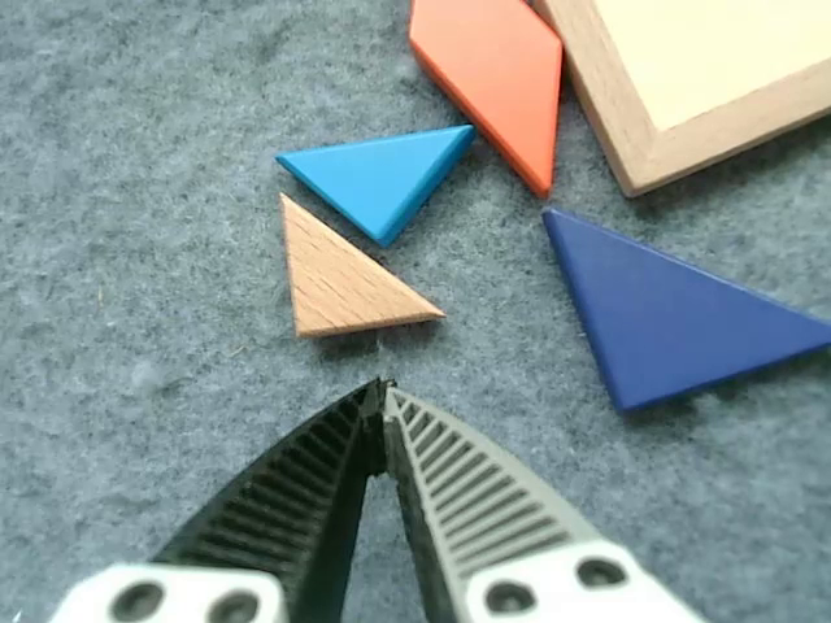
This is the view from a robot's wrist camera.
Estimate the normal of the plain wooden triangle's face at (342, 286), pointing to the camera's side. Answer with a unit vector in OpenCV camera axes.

(-0.14, -0.08, -0.99)

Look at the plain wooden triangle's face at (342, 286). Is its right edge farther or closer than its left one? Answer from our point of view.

closer

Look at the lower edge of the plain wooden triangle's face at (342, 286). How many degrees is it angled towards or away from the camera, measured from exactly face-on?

8 degrees towards

